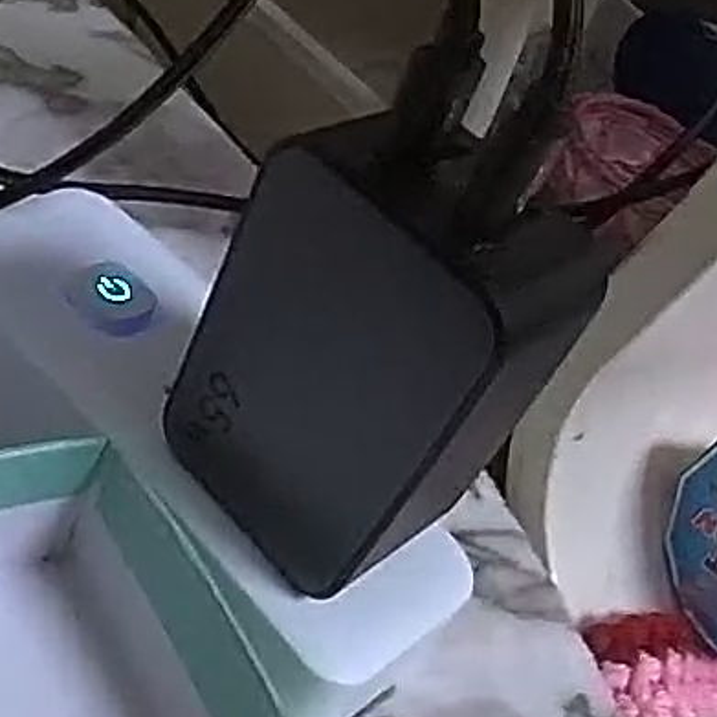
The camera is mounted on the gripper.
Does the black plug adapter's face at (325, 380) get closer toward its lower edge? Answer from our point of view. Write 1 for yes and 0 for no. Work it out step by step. Normal (right, down, forward): [-0.55, 0.35, -0.76]
Result: 0
